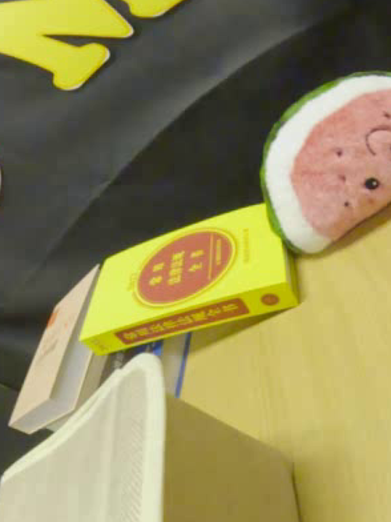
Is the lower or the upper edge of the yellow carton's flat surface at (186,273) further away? Upper
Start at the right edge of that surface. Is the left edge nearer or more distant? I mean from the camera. More distant
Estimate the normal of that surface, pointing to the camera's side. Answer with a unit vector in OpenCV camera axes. (-0.49, -0.64, -0.59)
